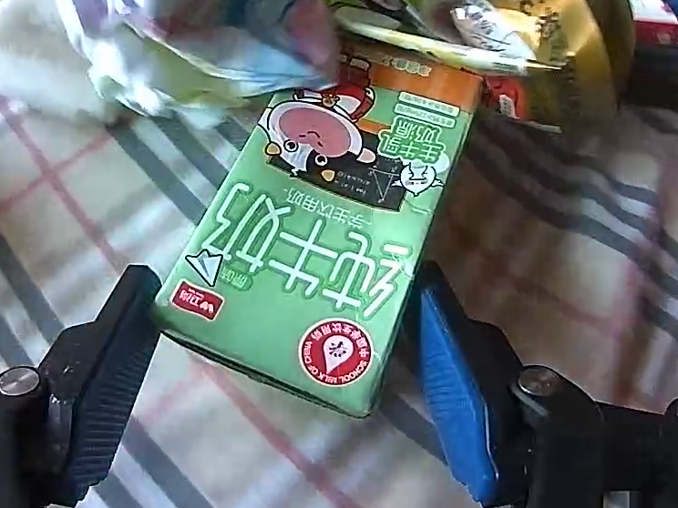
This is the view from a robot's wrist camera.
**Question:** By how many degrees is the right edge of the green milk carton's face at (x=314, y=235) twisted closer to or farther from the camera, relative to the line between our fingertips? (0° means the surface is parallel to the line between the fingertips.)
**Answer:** 5° closer to the camera.

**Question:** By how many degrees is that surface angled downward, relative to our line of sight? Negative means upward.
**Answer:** -22

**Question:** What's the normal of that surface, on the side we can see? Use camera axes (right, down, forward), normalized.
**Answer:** (0.02, -0.34, -0.94)

